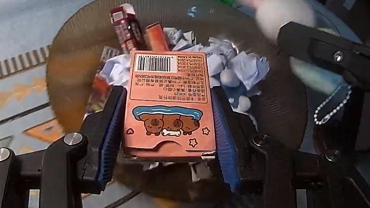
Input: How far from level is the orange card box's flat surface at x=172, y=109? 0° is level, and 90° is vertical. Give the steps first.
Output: Normal (right, down, forward): [0.14, -0.44, -0.89]
Up: [0.26, -0.54, -0.80]
Result: 10 degrees.
